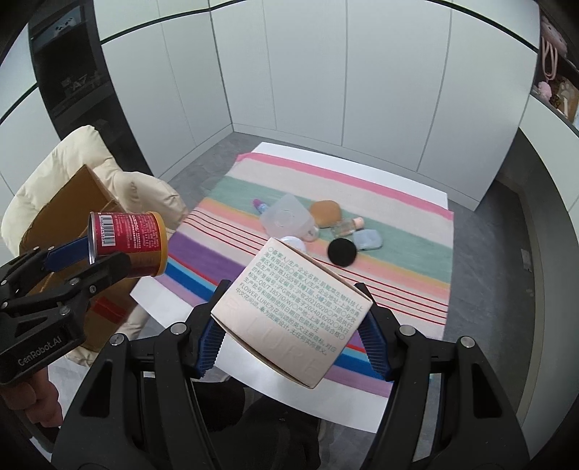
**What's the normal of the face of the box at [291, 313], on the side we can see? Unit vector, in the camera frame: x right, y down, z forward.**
x=-0.04, y=-0.38, z=-0.92

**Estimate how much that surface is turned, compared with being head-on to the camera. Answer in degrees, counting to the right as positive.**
-2

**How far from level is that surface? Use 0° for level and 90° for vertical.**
13°

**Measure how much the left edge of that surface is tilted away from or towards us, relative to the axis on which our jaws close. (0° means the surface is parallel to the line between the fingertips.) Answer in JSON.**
{"direction": "away", "degrees": 2}

